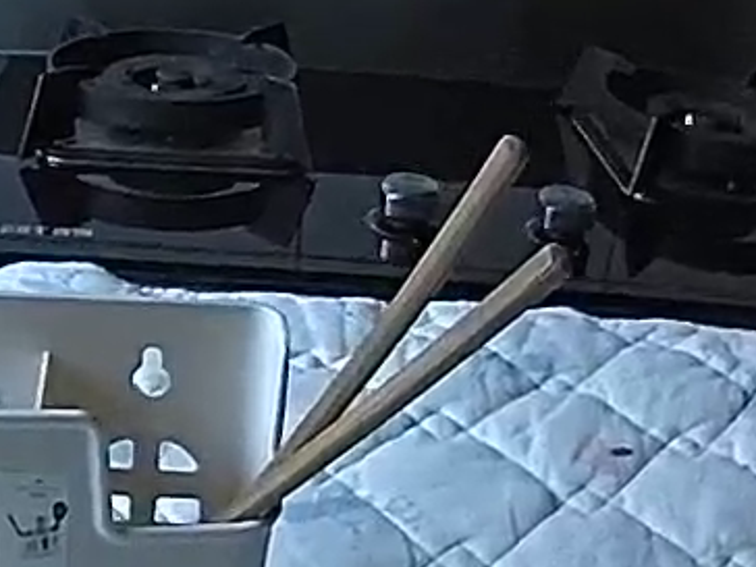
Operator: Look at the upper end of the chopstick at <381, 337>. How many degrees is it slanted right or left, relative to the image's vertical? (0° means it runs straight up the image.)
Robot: right by 36°
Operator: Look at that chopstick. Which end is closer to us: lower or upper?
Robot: the upper end
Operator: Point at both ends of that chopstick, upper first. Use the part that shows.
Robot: <520, 140> and <232, 529>
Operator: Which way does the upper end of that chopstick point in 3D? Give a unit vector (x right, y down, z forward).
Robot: x=0.48, y=-0.66, z=-0.58
